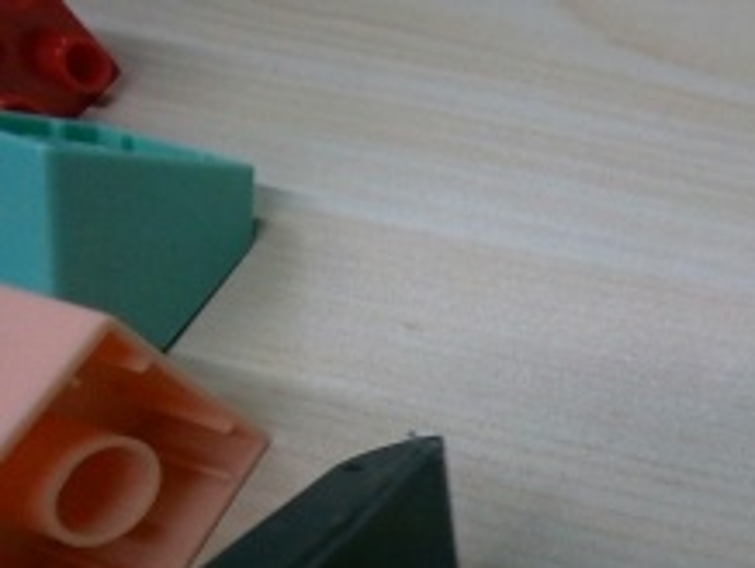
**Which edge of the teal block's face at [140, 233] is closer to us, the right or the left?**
Left.

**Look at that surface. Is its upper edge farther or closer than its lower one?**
Closer.

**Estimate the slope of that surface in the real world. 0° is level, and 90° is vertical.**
89 deg.

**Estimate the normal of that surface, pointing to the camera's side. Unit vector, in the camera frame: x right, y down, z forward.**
[0.78, 0.21, -0.58]

